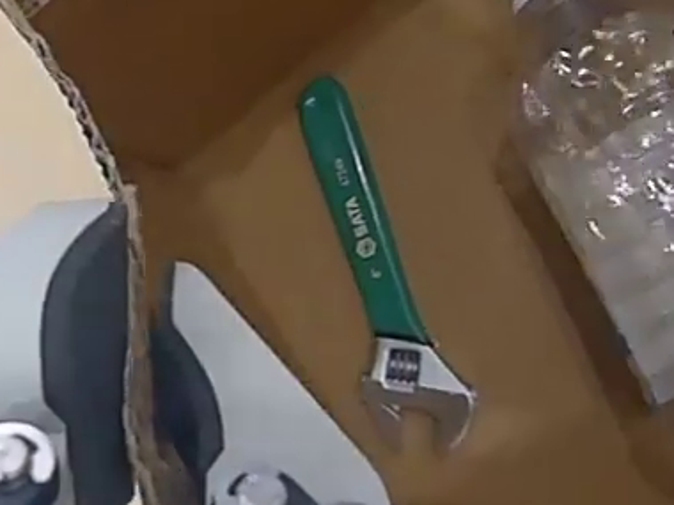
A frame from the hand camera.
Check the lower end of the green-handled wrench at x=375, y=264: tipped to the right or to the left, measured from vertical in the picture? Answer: right
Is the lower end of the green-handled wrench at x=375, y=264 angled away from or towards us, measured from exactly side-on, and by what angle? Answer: 6 degrees towards
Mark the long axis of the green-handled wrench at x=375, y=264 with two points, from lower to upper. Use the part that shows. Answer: x=437, y=453 and x=314, y=80
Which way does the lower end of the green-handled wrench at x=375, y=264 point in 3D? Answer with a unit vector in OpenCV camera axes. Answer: (0.30, 0.95, -0.12)
